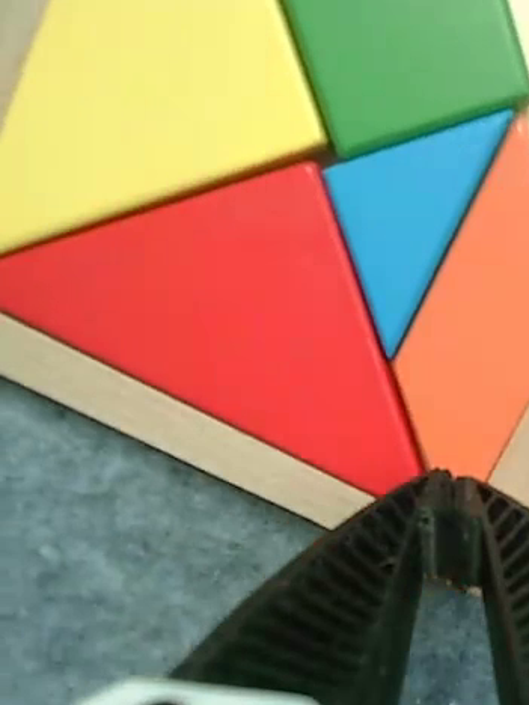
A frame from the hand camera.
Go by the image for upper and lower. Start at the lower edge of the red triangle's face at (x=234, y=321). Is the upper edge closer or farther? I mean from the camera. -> closer
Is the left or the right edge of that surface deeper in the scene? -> the left edge
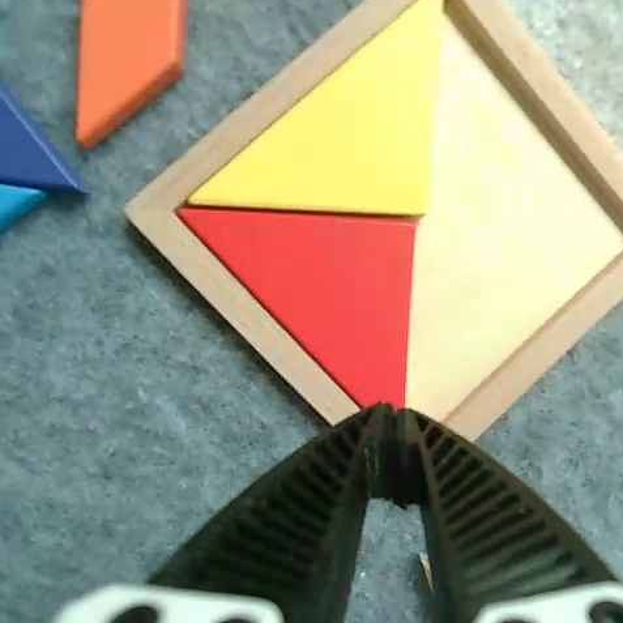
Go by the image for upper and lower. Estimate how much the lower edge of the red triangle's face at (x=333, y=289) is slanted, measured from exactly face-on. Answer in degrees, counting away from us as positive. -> 2
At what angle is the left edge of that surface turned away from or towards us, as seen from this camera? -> 0°
